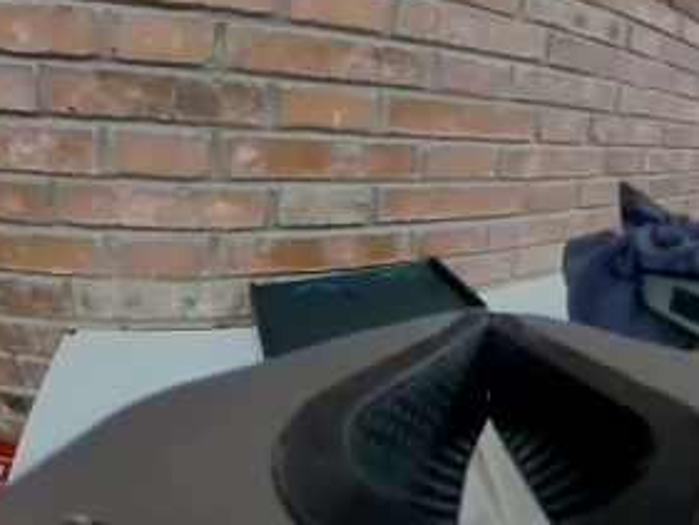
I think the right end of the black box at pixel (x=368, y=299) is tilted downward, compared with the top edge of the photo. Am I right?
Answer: No.
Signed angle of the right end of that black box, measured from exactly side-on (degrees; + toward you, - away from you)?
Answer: -21
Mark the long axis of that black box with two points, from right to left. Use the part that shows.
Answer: (x=477, y=274) and (x=252, y=319)
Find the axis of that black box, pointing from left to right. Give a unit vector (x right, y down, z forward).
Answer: x=0.95, y=-0.13, z=0.30
